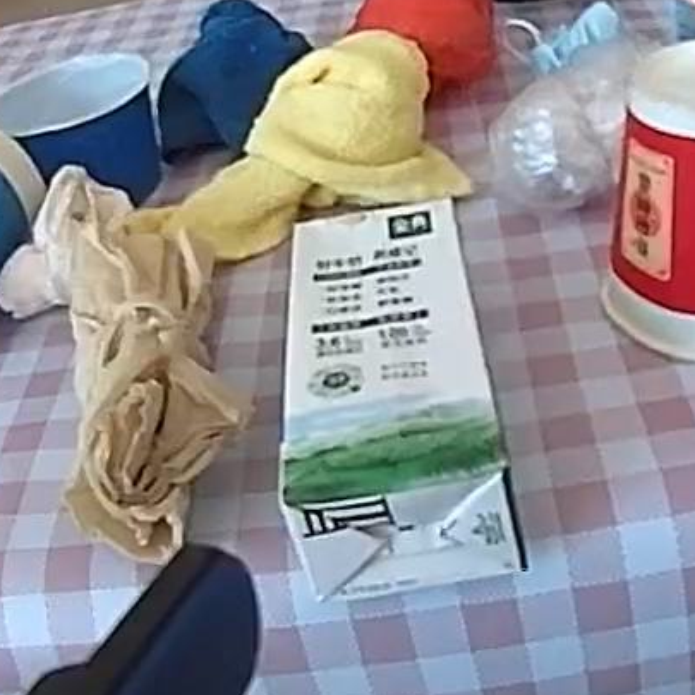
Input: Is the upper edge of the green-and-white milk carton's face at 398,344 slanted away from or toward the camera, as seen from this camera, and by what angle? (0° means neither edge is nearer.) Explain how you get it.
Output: Normal (right, down, forward): x=-0.18, y=-0.81, z=-0.56
Result: away by 55 degrees
